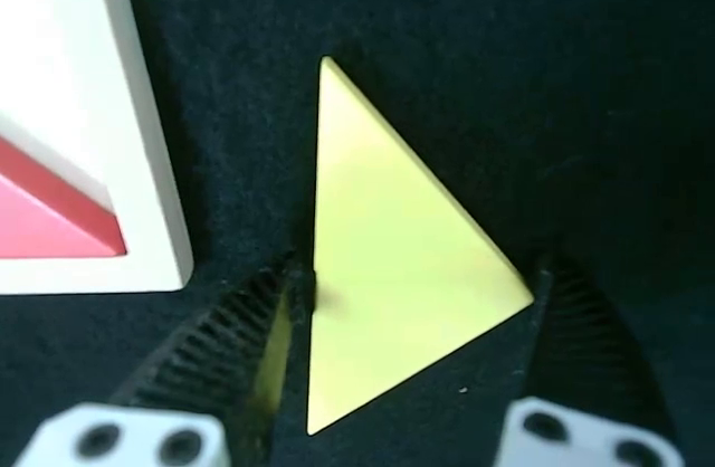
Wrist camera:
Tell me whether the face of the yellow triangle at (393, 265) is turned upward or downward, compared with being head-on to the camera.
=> Down.
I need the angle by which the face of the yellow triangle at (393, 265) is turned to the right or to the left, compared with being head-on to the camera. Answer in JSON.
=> {"direction": "left", "degrees": 2}
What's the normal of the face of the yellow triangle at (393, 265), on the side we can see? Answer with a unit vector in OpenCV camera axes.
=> (-0.09, 0.50, -0.86)
